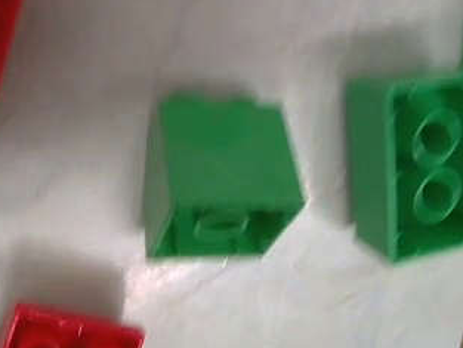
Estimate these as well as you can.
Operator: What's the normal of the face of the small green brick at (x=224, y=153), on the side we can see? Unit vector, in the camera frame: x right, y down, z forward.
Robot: (0.28, -0.55, -0.79)
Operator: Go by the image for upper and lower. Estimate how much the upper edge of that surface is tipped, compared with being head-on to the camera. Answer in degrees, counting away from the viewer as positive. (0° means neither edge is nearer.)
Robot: 37
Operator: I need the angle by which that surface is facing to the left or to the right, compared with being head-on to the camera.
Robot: to the right by 19°
